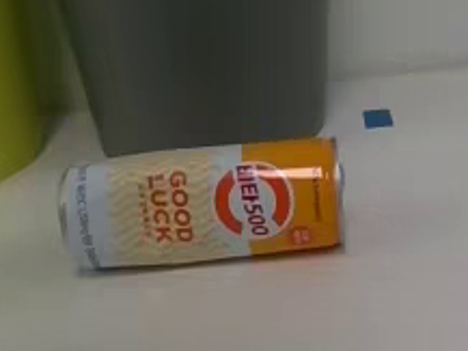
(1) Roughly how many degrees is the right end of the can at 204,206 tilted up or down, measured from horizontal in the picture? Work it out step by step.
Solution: Ends: right 343,186; left 61,227
Result: Up by 8 degrees
